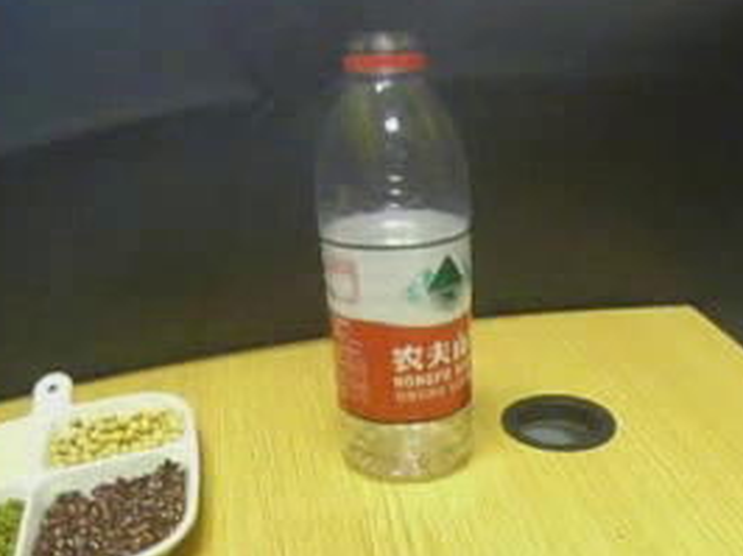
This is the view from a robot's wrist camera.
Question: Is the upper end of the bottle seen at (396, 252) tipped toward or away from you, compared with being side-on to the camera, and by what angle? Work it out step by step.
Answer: Ends: upper (381, 31); lower (407, 479)
Axis, lower to upper (right, down, forward): [-0.05, -0.99, -0.15]
Result: toward by 7°

